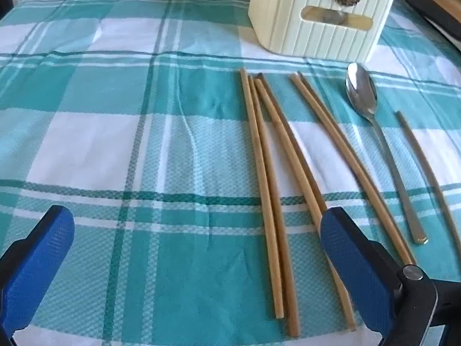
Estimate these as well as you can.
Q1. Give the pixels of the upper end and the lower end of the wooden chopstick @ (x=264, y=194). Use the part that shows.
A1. (x=242, y=68) and (x=279, y=318)

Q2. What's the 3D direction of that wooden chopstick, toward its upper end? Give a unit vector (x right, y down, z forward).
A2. x=-0.07, y=-0.81, z=0.58

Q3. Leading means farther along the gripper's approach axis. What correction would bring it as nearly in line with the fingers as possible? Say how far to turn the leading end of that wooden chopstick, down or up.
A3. Turn it 30° down.

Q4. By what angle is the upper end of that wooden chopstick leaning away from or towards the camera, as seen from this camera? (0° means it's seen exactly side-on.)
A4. 37° away.

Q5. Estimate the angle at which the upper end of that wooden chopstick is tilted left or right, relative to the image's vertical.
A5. 8° left.

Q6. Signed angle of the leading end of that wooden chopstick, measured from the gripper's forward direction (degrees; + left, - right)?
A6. -1

